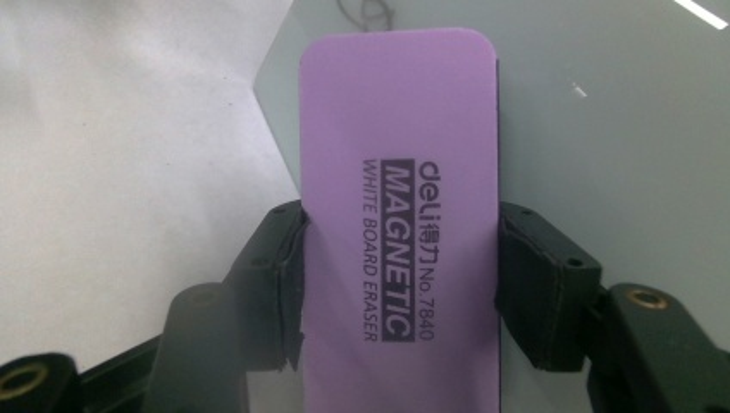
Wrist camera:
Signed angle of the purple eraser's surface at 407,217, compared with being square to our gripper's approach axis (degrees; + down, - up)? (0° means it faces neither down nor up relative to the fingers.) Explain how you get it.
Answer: Normal (right, down, forward): [-0.14, -0.02, -0.99]
Fingers: [-0.01, -0.31, 0.95]
Result: -19
